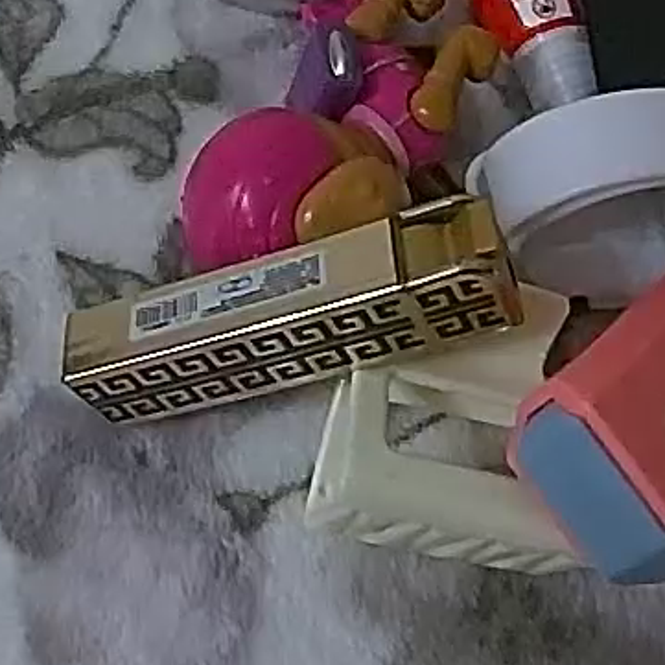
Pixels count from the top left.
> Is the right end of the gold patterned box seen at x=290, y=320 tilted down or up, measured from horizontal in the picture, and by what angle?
Up by 16 degrees.
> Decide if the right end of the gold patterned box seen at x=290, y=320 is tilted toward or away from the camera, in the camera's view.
Toward.
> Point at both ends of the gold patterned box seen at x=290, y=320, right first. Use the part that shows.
x=513, y=255 and x=65, y=383
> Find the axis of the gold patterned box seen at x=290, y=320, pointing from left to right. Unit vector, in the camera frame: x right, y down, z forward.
(0.93, -0.26, -0.24)
